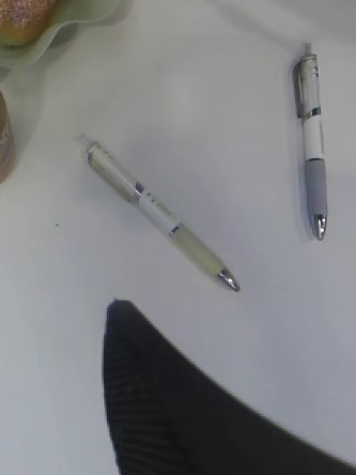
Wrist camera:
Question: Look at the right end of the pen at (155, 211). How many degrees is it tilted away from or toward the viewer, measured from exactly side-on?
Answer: Toward by 7 deg.

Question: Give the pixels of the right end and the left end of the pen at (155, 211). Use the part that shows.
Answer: (239, 290) and (78, 139)

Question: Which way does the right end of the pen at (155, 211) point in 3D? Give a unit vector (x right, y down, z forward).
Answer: [0.71, 0.70, -0.05]

